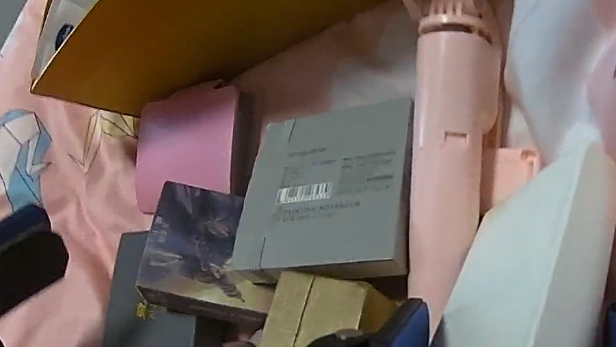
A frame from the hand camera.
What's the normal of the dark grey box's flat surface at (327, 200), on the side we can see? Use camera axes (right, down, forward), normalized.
(-0.50, -0.53, -0.69)
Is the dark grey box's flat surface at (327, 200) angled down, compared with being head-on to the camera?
No
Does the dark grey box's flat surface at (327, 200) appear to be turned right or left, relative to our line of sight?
Left
